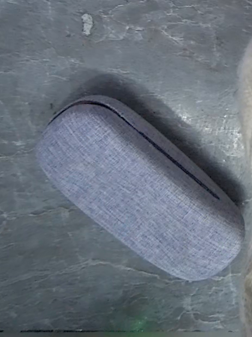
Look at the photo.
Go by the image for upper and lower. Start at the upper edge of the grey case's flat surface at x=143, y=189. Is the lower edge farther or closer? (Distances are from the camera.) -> farther
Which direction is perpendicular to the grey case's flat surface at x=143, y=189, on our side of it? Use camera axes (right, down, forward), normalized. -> x=-0.42, y=0.59, z=-0.70
